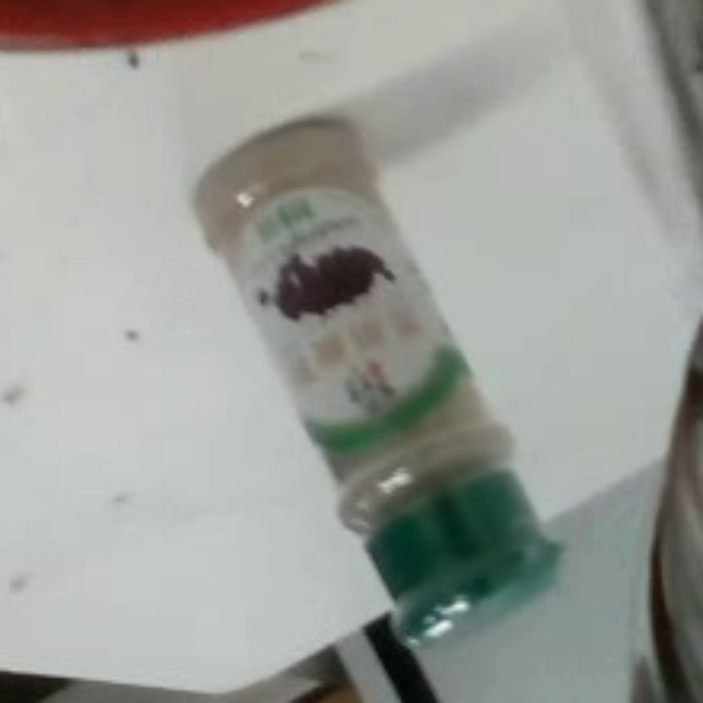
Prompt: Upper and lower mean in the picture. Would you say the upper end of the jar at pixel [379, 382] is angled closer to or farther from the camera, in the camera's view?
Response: farther from the camera

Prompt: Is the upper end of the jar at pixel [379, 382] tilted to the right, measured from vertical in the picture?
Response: no

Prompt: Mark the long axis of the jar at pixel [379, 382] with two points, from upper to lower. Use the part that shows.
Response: [262, 135] and [490, 617]

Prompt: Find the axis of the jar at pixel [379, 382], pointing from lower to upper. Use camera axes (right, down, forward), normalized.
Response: (-0.40, -0.86, 0.31)

